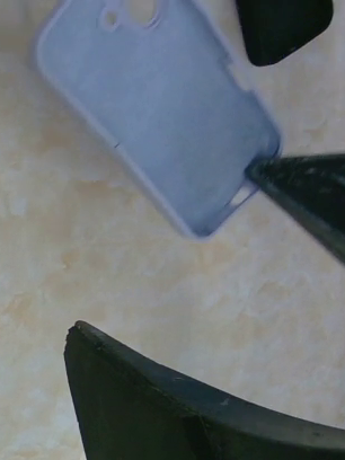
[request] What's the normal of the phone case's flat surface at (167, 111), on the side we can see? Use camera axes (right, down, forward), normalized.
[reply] (0.64, 0.20, -0.74)
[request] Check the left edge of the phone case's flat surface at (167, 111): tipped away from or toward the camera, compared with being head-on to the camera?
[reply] Toward
